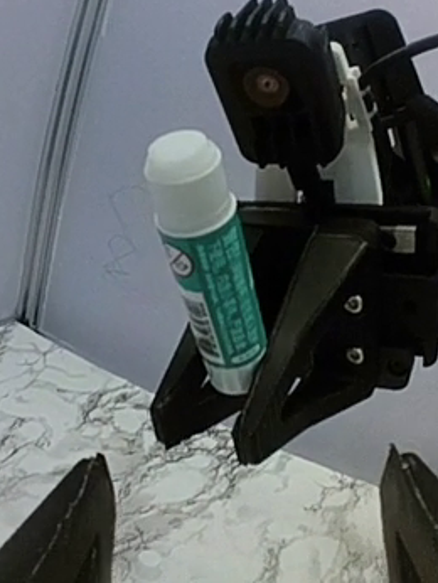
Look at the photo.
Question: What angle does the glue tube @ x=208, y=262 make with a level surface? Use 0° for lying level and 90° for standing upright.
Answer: 57°

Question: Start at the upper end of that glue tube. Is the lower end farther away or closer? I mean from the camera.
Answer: Farther away

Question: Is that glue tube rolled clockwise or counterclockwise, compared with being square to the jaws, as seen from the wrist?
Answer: CCW

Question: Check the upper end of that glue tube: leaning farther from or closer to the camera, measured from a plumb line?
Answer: Closer

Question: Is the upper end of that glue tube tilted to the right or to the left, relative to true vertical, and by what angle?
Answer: Left by 23°

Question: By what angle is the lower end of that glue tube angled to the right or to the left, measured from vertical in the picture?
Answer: Right by 15°

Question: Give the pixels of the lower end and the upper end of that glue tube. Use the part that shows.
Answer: x=243, y=393 and x=175, y=131

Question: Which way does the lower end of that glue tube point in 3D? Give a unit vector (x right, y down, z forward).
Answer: x=0.19, y=0.73, z=0.66

